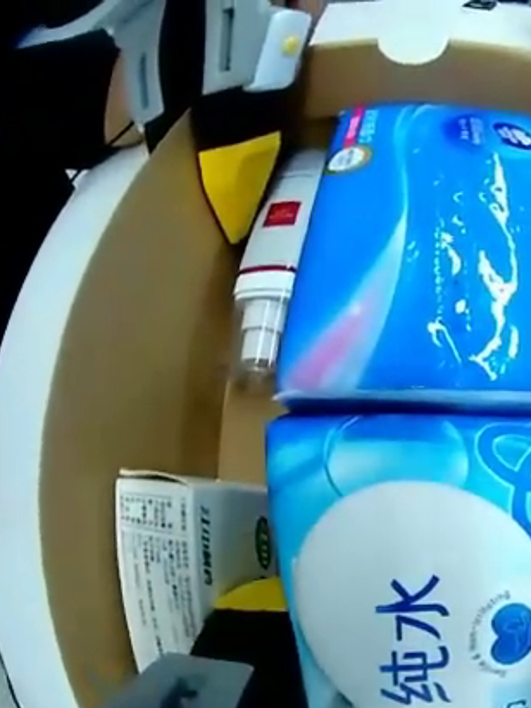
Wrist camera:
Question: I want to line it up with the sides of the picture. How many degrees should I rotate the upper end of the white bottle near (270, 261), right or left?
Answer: Turn it left by 14°

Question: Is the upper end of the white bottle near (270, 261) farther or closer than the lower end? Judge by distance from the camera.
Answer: Farther

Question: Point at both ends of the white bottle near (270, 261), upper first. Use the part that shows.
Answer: (307, 147) and (248, 379)

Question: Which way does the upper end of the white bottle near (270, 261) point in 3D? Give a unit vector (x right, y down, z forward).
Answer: [0.14, -0.97, 0.18]

